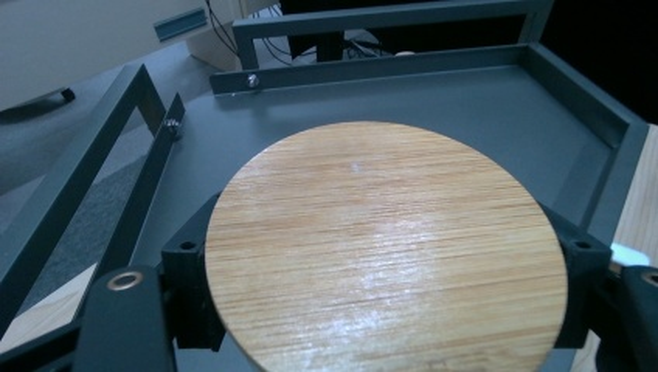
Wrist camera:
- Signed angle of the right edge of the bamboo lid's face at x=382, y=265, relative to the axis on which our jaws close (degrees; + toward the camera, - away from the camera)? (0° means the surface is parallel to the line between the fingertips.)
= -1
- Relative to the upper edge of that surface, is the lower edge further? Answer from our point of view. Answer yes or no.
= No.
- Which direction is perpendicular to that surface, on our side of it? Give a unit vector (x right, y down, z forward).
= x=0.01, y=-0.70, z=-0.71
